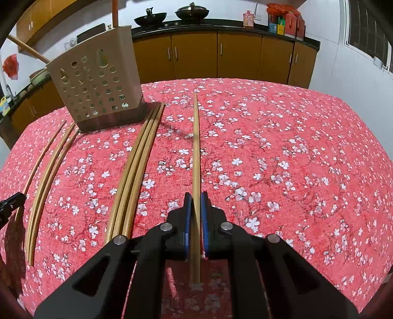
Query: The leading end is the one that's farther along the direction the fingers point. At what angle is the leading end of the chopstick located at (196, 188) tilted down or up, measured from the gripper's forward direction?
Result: up by 34°
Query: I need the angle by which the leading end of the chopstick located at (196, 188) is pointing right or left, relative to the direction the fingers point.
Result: 0°
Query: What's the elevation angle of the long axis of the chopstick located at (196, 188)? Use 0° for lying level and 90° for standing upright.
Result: 1°
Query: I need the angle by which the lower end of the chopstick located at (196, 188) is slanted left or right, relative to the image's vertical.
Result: 0°
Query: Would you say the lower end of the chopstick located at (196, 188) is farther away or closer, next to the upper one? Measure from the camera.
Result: closer
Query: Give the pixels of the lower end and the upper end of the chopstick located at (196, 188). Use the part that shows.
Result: (196, 282) and (196, 93)
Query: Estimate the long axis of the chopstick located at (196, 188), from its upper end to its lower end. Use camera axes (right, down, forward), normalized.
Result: (0.00, 0.76, -0.65)
